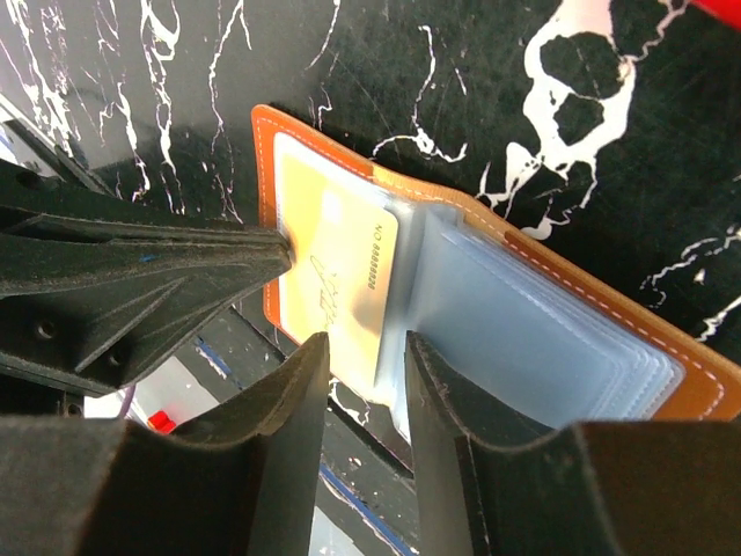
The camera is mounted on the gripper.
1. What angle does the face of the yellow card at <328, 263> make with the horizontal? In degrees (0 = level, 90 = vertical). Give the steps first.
Normal (right, down, forward): (-0.71, 0.39, -0.59)
Up: (-0.63, 0.46, -0.62)
Result: 7 degrees
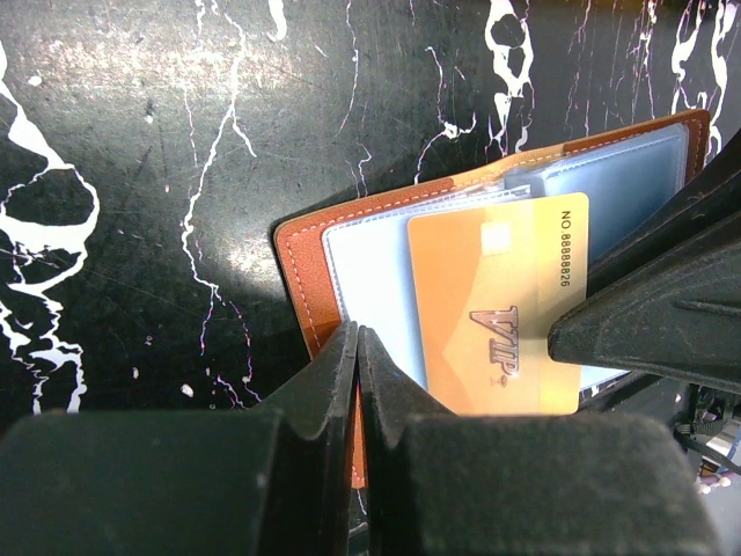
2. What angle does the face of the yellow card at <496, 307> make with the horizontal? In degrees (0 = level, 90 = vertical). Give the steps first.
Normal (right, down, forward): (-0.11, 0.42, -0.90)
Up: (0.55, 0.22, -0.81)
Result: 41 degrees
